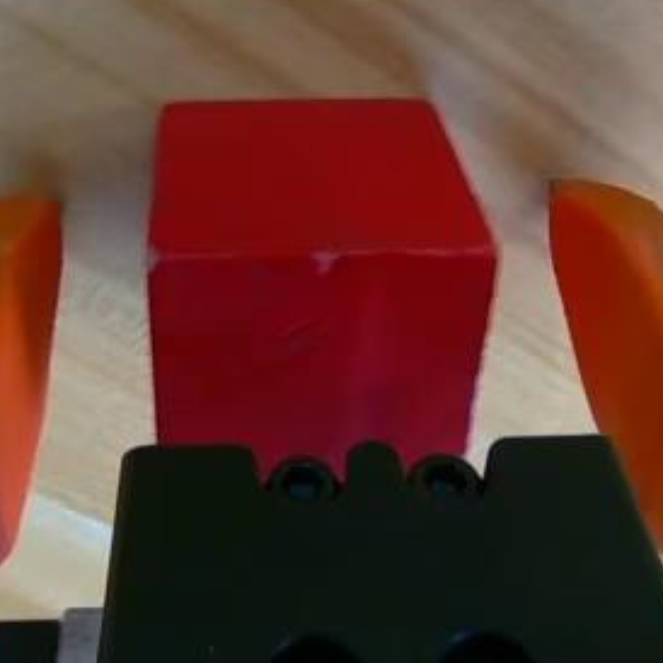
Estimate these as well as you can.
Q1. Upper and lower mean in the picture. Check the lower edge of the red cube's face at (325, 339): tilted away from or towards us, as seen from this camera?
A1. Away

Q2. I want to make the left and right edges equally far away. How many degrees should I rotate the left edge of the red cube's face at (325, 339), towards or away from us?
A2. Turn it 8 deg away from us

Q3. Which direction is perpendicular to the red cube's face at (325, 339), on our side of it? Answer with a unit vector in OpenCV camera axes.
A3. [0.11, 0.60, -0.79]

